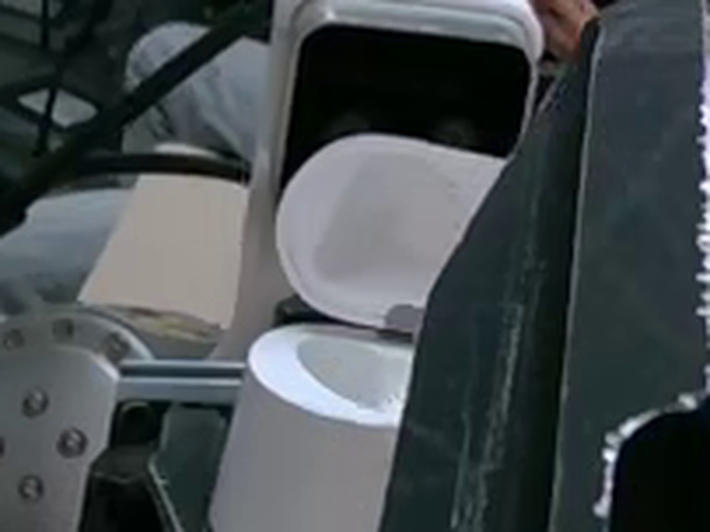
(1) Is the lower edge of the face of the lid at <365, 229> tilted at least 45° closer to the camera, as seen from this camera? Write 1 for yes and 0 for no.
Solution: 0
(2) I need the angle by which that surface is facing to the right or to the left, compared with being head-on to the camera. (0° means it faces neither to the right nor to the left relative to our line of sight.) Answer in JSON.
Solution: {"direction": "left", "degrees": 8}
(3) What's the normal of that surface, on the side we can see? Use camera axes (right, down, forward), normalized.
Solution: [-0.14, -0.36, -0.92]
